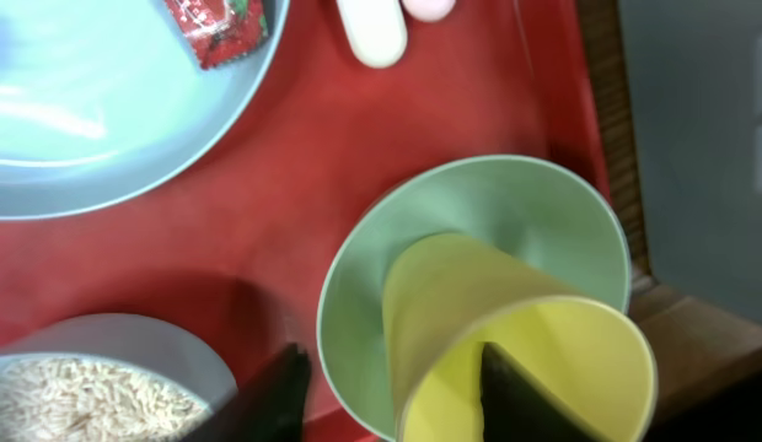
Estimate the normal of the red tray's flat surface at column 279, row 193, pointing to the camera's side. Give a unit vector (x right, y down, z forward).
[0.16, 0.28, -0.95]
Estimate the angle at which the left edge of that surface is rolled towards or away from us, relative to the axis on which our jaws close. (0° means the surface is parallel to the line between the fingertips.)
11 deg towards
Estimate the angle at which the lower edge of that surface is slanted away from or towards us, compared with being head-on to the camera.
12 deg away
